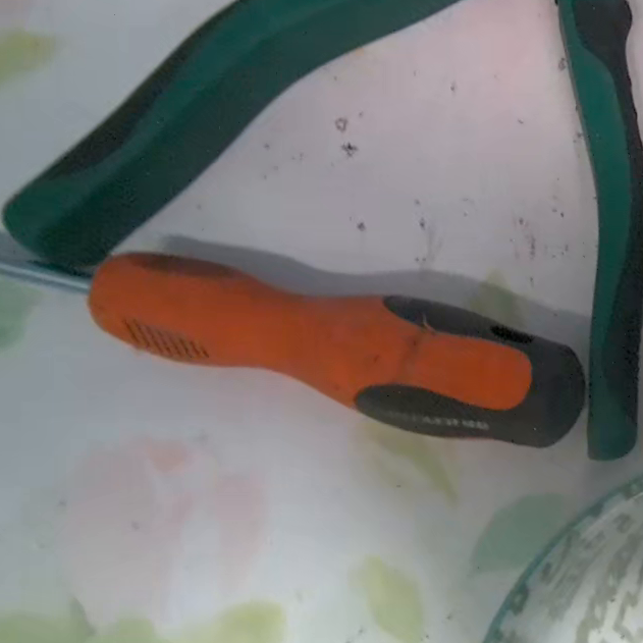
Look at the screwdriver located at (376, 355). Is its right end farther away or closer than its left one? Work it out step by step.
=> Ends: right (582, 406); left (90, 285)
Axis, left to right (right, down, forward): [0.87, 0.23, -0.44]
Result: Closer.
